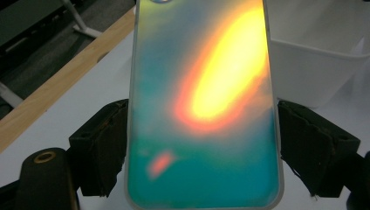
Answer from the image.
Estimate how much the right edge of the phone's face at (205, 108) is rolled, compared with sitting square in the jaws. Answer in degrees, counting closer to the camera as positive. 0
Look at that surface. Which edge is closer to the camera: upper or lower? the lower edge
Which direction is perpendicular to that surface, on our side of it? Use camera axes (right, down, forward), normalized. (-0.01, -0.22, -0.98)
